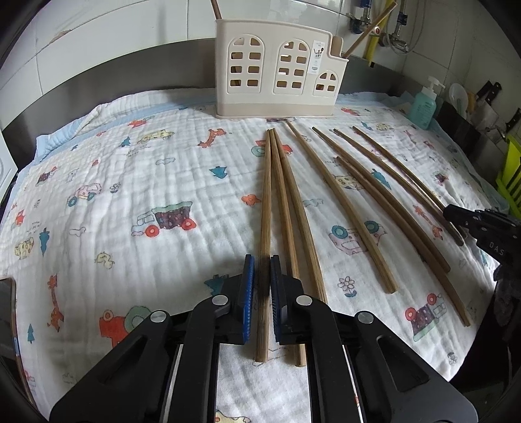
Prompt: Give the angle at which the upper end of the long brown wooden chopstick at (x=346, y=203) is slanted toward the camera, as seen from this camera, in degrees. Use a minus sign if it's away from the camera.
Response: -35

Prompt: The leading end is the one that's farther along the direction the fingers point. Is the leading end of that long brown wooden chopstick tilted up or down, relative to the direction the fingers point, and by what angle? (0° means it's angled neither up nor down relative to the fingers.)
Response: Up by 37 deg

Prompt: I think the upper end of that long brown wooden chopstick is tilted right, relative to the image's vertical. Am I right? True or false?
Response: False

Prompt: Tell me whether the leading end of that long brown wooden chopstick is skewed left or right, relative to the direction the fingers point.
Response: Left

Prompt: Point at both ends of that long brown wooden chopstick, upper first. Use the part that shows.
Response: (x=285, y=121) and (x=394, y=292)

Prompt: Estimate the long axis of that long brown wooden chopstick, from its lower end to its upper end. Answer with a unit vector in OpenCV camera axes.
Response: x=-0.27, y=-0.77, z=0.58

